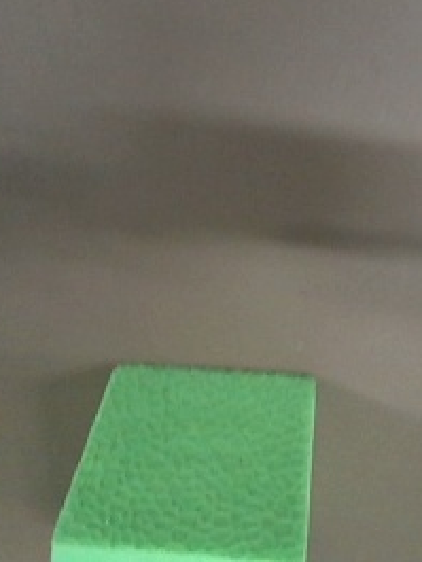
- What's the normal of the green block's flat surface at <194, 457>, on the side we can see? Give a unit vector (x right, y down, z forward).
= x=-0.03, y=-0.85, z=-0.52
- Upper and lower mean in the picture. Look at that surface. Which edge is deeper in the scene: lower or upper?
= The upper edge.
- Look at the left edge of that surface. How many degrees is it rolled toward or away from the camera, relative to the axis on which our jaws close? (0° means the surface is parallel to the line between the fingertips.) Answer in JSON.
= {"direction": "toward", "degrees": 1}
